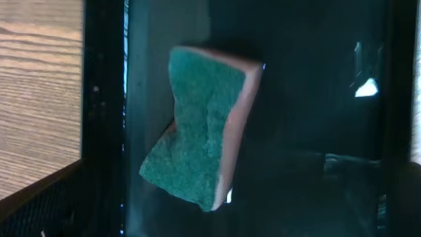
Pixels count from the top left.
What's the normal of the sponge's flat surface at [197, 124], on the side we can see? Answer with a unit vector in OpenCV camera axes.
x=-0.36, y=0.20, z=-0.91
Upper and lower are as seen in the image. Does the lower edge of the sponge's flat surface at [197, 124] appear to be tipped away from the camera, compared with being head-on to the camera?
yes
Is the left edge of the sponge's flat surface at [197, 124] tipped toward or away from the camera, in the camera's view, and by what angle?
24 degrees away
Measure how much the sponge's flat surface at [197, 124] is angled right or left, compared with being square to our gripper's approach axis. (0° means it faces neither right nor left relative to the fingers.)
16 degrees left
